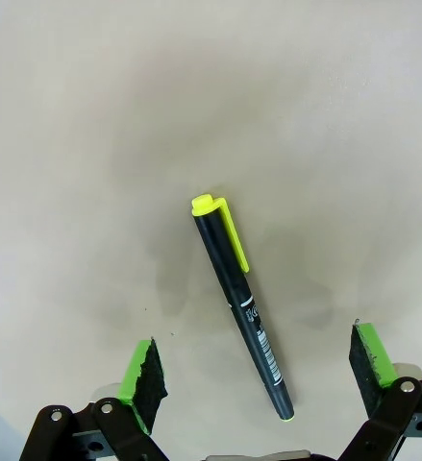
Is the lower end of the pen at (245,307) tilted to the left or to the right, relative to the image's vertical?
right
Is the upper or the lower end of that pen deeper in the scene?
lower
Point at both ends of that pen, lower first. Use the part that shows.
(288,420) and (203,194)
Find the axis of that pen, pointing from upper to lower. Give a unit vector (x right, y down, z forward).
(0.33, 0.89, 0.31)
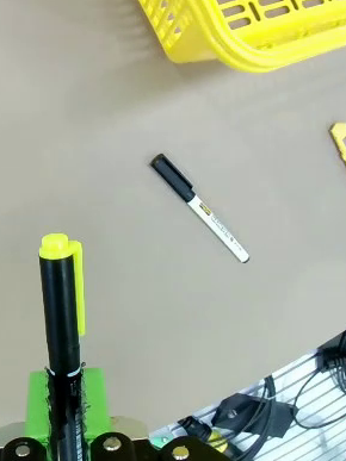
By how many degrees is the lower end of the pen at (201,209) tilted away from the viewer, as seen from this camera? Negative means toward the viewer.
21
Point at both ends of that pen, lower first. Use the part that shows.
(246,261) and (154,158)
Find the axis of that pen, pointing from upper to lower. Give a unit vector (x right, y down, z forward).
(0.65, 0.68, 0.34)
